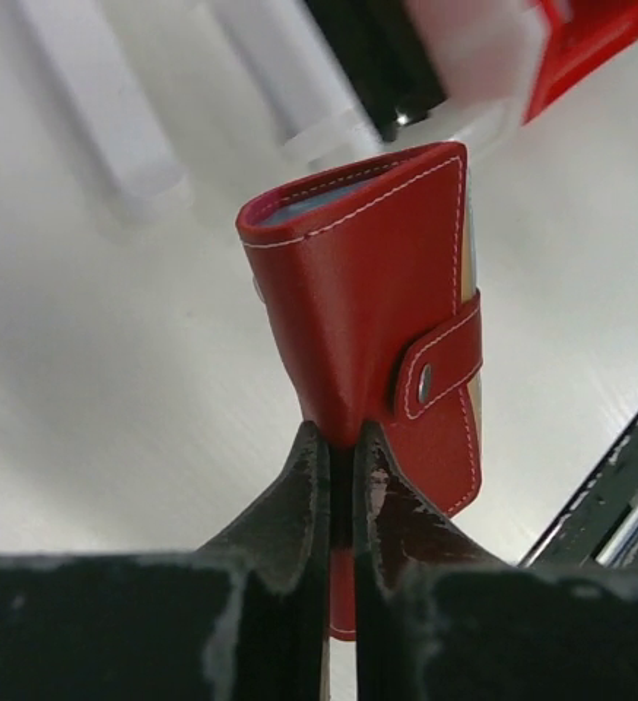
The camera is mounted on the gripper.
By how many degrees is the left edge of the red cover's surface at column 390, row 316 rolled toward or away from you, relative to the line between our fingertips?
Toward by 50°
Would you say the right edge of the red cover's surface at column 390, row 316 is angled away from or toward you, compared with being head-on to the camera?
Away
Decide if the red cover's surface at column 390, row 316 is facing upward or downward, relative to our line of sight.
Down
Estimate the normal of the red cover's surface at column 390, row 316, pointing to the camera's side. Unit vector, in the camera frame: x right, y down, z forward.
(0.74, 0.23, -0.63)
